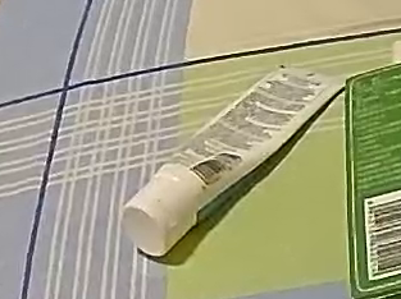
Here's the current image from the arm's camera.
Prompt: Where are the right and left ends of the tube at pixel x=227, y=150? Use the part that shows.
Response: x=329, y=64 and x=129, y=240

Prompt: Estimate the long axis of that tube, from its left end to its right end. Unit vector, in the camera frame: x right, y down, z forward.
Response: (0.59, -0.48, 0.64)

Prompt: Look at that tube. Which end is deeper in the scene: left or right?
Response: right

